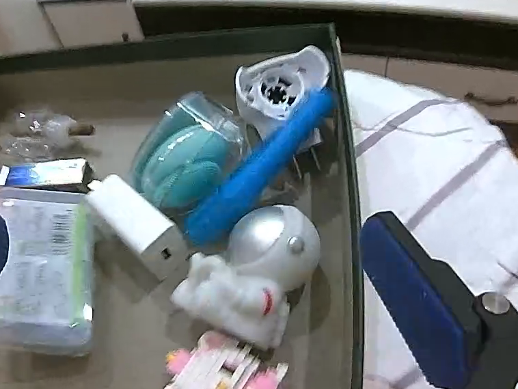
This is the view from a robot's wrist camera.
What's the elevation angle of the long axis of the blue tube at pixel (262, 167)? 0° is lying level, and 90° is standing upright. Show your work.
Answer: Ends: upper (330, 87); lower (191, 244)
Axis, lower to upper (right, down, forward): (0.66, -0.74, 0.17)
Up: (-0.09, -0.49, -0.86)
Result: 9°
